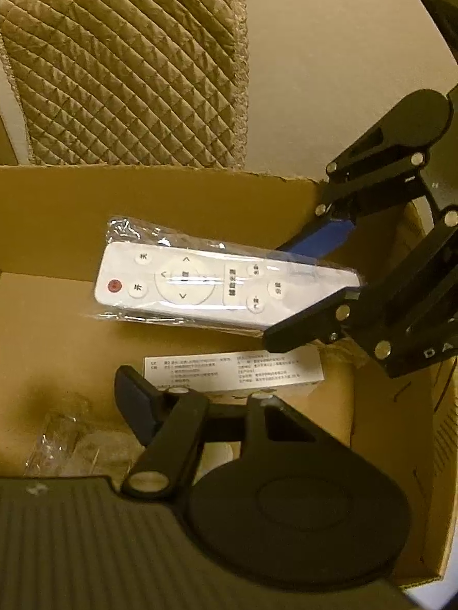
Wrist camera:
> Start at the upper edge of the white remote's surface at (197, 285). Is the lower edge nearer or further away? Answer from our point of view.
Nearer.
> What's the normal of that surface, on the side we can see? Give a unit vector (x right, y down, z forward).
(0.19, -0.41, -0.89)
